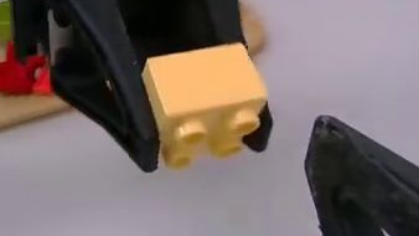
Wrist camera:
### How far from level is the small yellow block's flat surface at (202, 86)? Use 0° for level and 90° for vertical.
31 degrees

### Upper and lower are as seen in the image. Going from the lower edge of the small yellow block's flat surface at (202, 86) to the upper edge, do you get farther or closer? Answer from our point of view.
farther

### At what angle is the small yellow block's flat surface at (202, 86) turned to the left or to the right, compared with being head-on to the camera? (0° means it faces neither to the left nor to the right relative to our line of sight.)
right by 16 degrees

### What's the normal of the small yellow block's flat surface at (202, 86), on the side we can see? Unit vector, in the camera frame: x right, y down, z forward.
x=0.26, y=-0.41, z=-0.88

